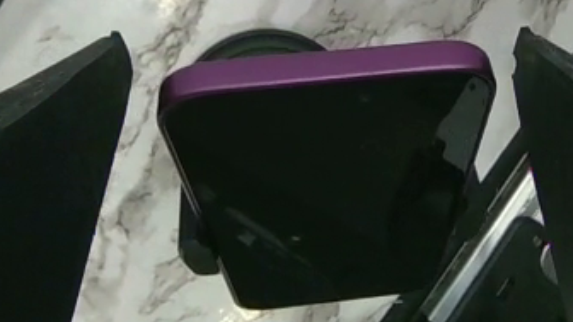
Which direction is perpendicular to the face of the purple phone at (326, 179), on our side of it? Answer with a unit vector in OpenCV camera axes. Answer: (0.10, 0.88, -0.46)
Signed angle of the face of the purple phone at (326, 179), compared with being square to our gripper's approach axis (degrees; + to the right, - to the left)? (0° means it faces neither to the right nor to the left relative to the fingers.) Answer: 8
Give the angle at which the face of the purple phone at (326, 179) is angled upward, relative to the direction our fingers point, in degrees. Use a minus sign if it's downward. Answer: 3
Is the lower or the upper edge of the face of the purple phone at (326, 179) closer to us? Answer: Upper
